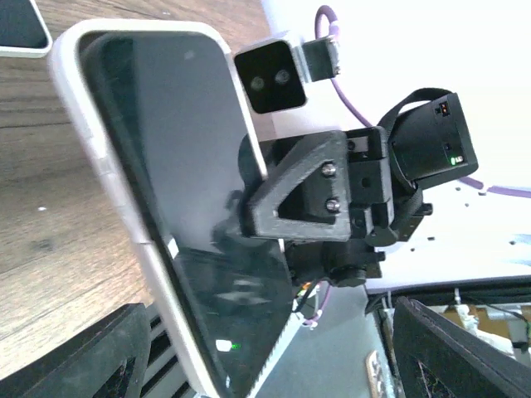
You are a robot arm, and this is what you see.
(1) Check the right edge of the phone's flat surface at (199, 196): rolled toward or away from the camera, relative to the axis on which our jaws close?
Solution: away
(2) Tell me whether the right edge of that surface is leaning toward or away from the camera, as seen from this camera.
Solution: away
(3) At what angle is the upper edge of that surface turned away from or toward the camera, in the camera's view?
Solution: away by 7°
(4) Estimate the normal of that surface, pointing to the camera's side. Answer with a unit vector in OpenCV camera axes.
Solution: (0.84, -0.08, -0.54)
